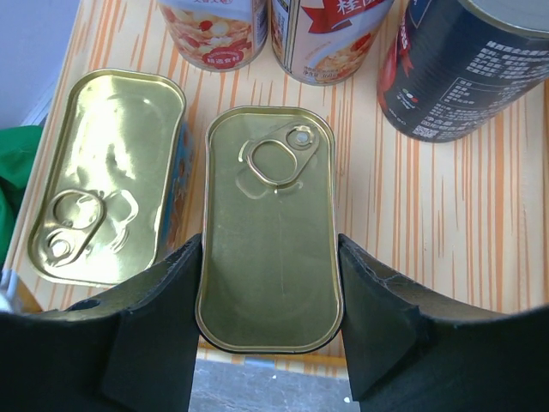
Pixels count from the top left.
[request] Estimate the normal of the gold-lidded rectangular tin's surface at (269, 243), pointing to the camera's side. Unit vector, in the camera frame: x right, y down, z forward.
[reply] [0.02, -0.36, -0.93]
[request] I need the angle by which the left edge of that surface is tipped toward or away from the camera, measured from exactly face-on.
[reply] 0°.
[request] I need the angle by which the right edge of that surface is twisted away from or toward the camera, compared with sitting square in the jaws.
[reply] 1° away from the camera.
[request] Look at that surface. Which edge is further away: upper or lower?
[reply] The upper edge.
